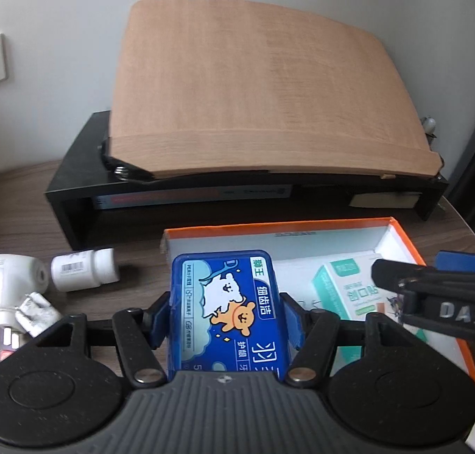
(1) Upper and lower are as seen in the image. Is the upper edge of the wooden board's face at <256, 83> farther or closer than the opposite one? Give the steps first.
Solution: Normal (right, down, forward): [0.21, -0.17, -0.96]
Result: farther
